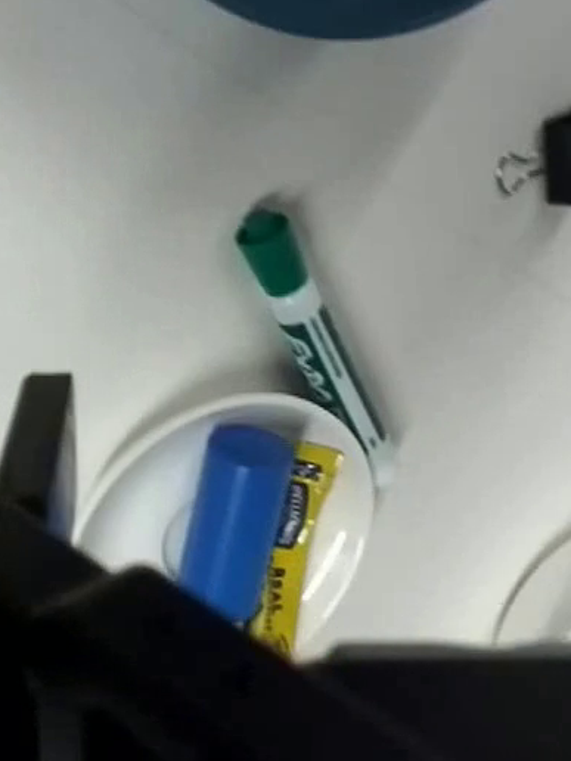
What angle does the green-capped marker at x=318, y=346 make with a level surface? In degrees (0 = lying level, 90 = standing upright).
0°

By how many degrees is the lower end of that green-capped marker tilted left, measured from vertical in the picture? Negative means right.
-29

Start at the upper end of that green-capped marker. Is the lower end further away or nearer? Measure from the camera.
further away

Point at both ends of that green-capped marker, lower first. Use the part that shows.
x=392, y=481 and x=246, y=215

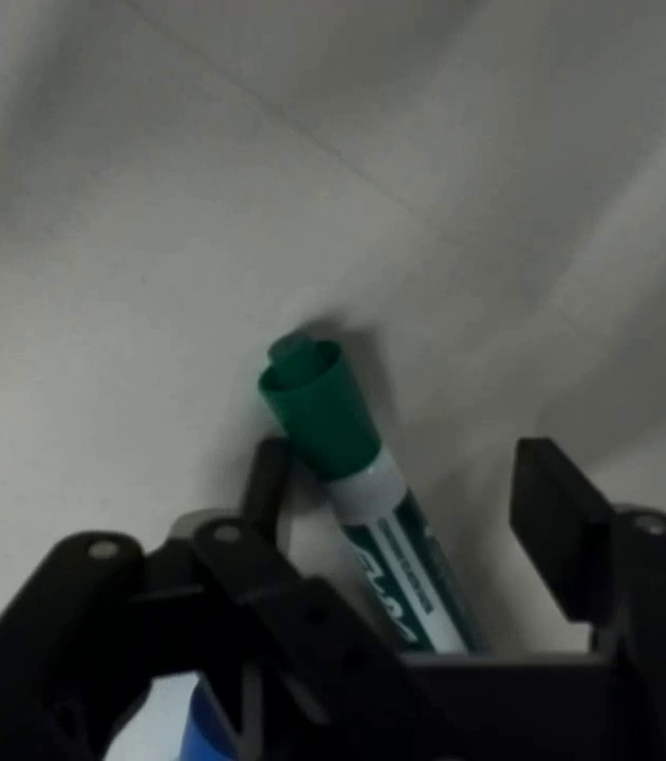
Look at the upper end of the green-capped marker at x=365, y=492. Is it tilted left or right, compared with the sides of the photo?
left

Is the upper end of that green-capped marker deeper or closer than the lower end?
closer

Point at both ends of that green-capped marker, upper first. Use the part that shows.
x=286, y=334 and x=450, y=663

